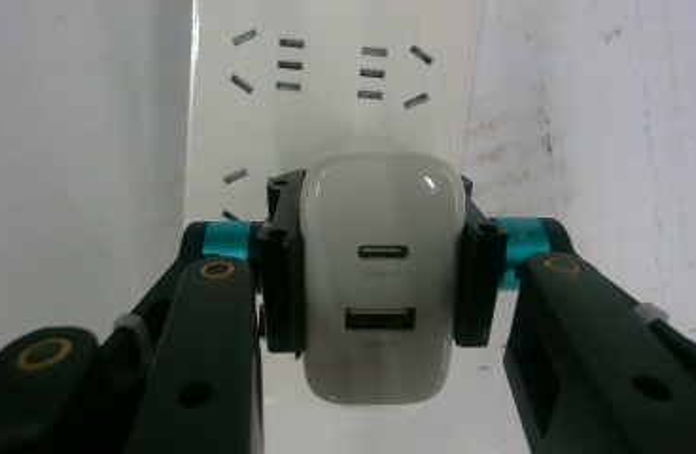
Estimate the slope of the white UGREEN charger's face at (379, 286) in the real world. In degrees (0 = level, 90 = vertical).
3°.
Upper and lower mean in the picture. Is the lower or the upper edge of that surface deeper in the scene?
Lower.
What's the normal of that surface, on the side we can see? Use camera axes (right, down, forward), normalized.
(0.03, 0.21, -0.98)
